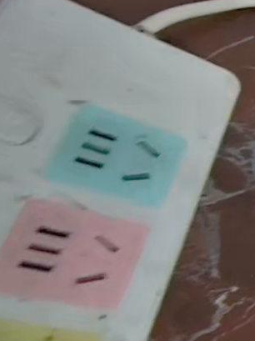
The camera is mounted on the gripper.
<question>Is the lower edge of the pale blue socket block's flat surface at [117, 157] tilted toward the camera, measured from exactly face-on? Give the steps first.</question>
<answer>Normal (right, down, forward): x=0.26, y=-0.43, z=-0.87
Result: yes</answer>
